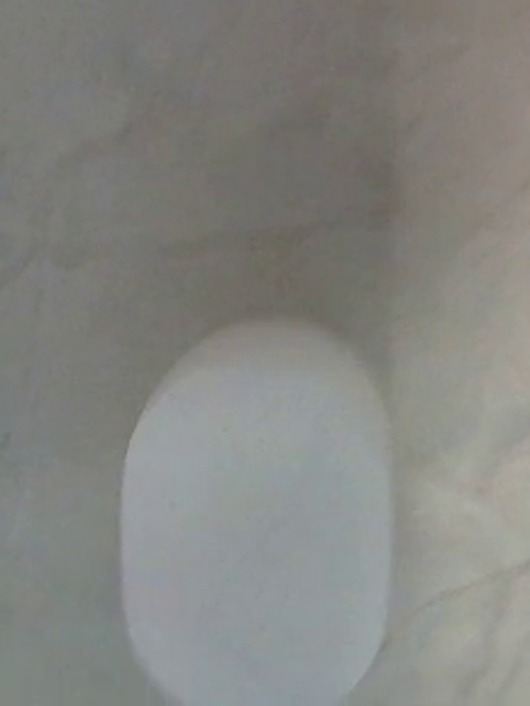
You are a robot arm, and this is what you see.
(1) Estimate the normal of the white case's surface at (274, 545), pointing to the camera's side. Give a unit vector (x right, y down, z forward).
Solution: [-0.06, 0.34, -0.94]
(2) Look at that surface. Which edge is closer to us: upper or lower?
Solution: the upper edge
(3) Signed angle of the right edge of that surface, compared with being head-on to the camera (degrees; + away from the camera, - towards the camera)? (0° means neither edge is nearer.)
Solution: -3
